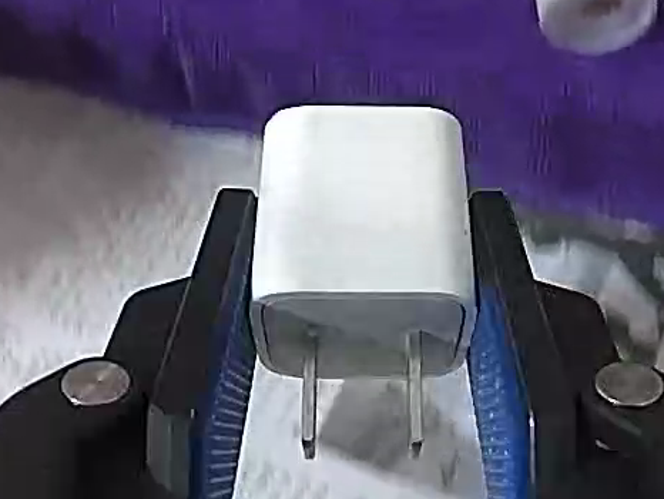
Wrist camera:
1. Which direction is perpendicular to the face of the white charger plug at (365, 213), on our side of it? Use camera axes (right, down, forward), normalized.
x=-0.07, y=-0.46, z=-0.89
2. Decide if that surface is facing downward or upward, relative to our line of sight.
up
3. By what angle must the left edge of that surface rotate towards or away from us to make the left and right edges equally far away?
turn it 2 degrees towards us
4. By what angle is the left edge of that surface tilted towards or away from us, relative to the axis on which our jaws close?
2 degrees away
